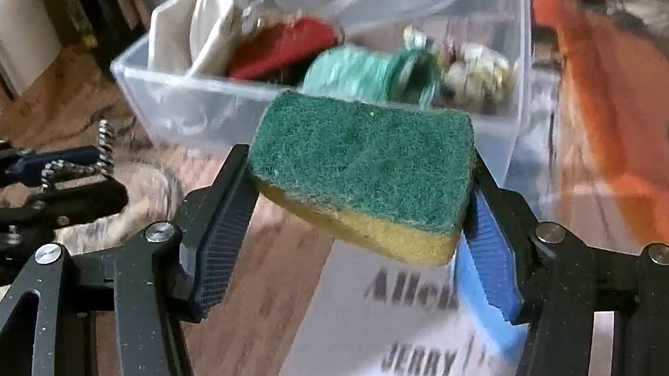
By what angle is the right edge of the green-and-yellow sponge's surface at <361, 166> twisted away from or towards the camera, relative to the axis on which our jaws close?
Towards by 10 degrees
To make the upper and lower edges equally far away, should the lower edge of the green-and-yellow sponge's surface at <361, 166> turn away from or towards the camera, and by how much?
Turn it away from the camera by 27 degrees
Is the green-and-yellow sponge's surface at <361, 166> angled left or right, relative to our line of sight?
Left
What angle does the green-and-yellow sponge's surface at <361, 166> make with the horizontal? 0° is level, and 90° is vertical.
15 degrees
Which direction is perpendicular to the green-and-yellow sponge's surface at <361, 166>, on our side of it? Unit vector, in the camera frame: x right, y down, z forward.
[-0.21, -0.41, -0.89]
